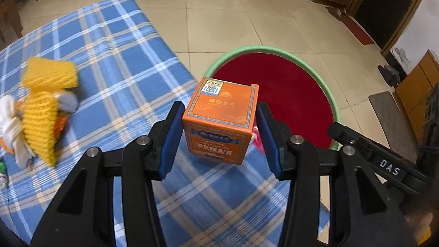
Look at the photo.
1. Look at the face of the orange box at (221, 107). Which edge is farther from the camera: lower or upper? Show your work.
Normal (right, down, forward): (0.05, -0.52, -0.85)
Result: upper
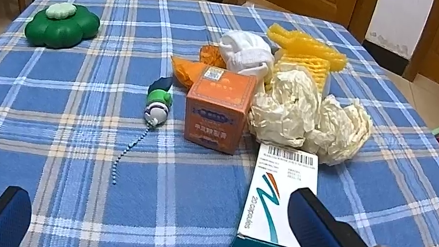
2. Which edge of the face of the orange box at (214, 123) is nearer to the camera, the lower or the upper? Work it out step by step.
Normal (right, down, forward): (-0.29, 0.64, -0.72)
Result: upper
